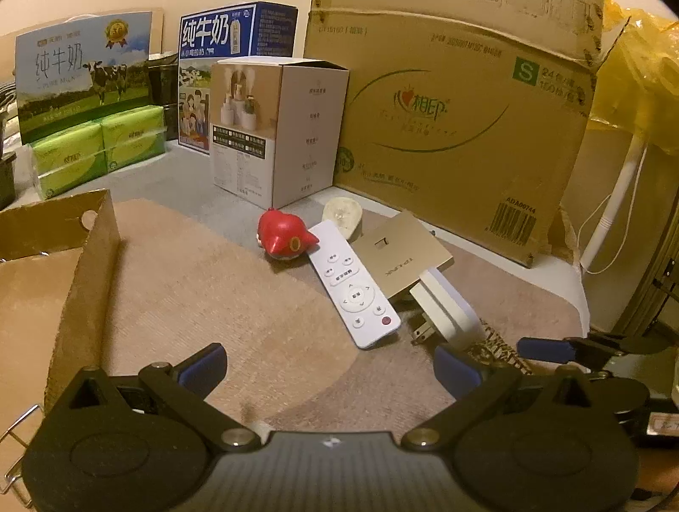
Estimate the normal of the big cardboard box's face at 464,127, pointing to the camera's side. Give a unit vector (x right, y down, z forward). (-0.52, 0.43, -0.74)
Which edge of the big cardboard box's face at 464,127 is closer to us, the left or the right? right
